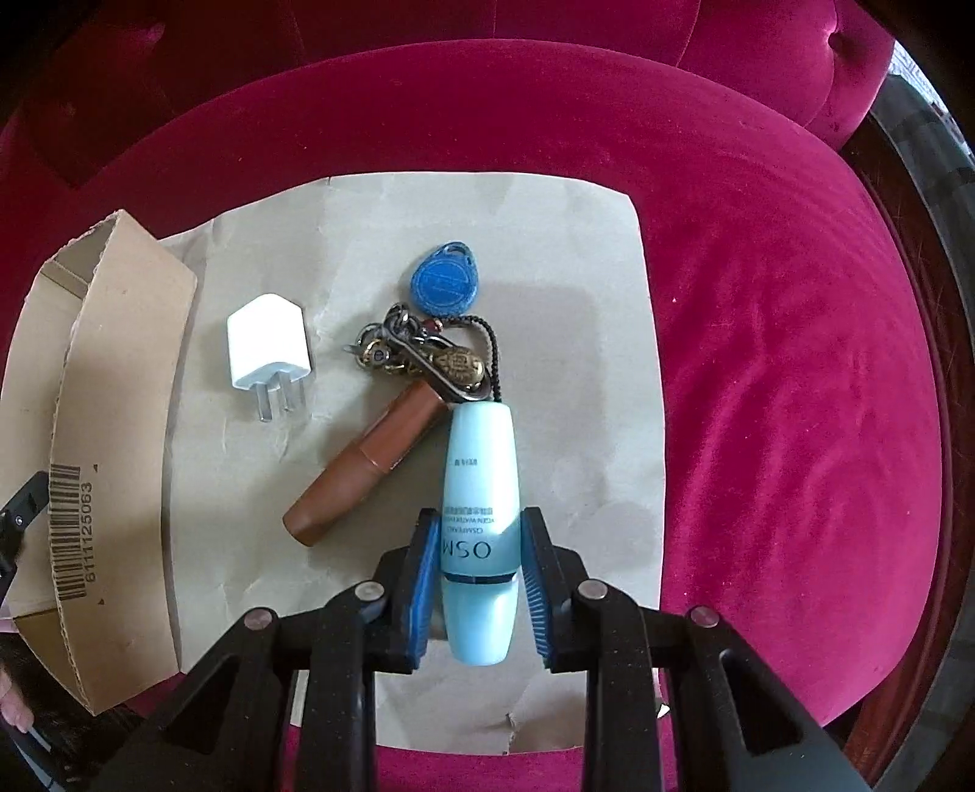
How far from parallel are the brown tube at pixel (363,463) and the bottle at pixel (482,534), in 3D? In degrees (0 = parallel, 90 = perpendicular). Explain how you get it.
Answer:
Ends: upper (435,391); lower (293,537)
Axis, lower to upper (right, down, forward): x=0.69, y=-0.69, z=0.21
Other ends: upper (483,401); lower (481,665)
Other axis, lower to upper: x=0.00, y=-0.97, z=0.26
Result: 44 degrees
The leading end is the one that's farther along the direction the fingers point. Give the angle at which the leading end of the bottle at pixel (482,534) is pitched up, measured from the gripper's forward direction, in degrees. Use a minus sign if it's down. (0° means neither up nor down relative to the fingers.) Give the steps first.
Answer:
Ends: upper (483,401); lower (481,665)
Axis, lower to upper (right, down, forward): x=0.00, y=-0.97, z=0.26
Fingers: x=-0.01, y=-0.19, z=0.98
Result: 64
